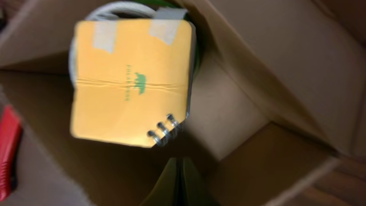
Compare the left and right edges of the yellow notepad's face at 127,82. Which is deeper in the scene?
Left
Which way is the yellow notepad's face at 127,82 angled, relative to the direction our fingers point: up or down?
Up
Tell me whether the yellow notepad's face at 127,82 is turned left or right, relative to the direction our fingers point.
Left
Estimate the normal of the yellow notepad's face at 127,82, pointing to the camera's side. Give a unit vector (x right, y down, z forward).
[-0.14, 0.05, -0.99]
